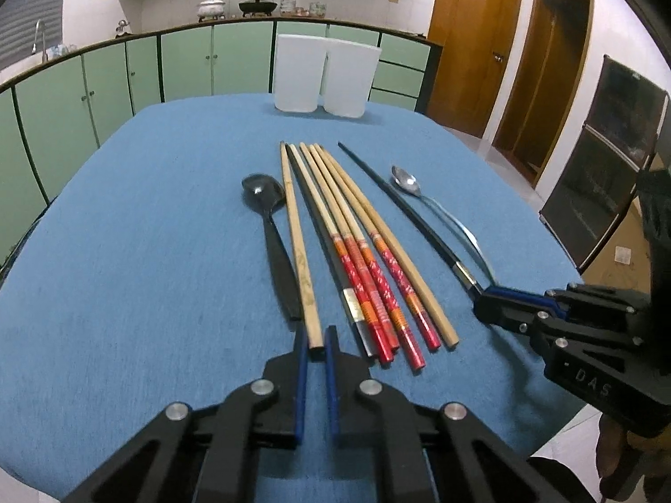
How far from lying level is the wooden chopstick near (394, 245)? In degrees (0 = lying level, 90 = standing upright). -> 0°.
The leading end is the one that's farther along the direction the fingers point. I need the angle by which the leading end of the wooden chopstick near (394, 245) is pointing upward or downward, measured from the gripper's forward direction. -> 35° up.
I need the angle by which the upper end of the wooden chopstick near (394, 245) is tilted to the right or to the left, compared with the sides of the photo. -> 34° left.
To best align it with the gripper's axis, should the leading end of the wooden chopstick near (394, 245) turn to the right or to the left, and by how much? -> Turn it 21° right.
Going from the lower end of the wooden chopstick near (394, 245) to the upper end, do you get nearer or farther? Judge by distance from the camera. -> Farther.
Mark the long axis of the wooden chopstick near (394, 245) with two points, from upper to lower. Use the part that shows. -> (324, 150) and (456, 346)
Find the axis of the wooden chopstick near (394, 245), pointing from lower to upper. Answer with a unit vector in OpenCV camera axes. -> (-0.35, -0.70, 0.62)
